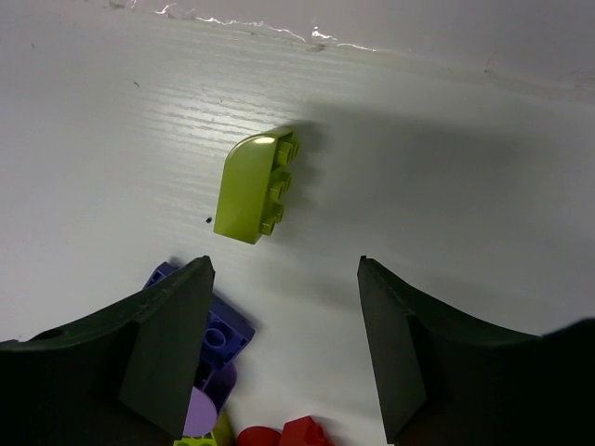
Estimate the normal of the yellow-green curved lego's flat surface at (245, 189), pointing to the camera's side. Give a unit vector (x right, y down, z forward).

[-0.18, 0.30, -0.94]

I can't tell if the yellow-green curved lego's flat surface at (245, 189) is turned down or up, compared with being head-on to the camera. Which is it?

down

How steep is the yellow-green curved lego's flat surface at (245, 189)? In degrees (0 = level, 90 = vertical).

2 degrees

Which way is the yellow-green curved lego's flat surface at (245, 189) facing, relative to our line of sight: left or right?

left

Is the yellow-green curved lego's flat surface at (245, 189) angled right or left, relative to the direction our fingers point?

left

